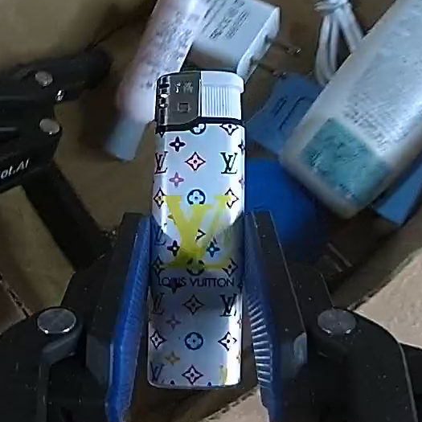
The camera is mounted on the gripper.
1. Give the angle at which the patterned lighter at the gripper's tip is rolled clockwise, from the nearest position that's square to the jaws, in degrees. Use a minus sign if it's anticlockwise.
2
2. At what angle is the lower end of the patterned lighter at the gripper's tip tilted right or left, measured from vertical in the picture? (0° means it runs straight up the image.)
1° left
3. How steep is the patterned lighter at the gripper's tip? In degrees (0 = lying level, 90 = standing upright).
11°
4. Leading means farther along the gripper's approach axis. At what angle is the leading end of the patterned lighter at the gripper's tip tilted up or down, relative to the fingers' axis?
62° up
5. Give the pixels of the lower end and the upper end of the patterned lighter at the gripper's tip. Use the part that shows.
194,390 and 202,71
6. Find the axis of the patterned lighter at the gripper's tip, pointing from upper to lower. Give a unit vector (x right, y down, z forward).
x=-0.02, y=1.00, z=-0.01
